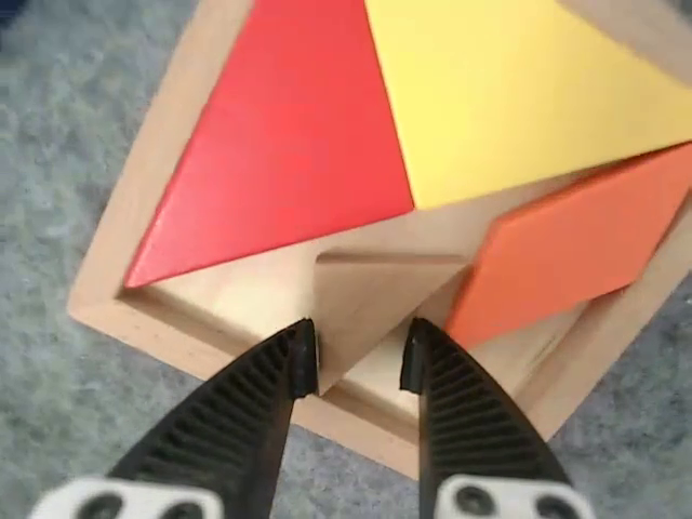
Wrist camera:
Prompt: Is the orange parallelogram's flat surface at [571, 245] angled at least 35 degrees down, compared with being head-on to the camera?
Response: no

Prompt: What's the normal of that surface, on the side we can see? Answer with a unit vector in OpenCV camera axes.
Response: (-0.03, 0.30, -0.95)

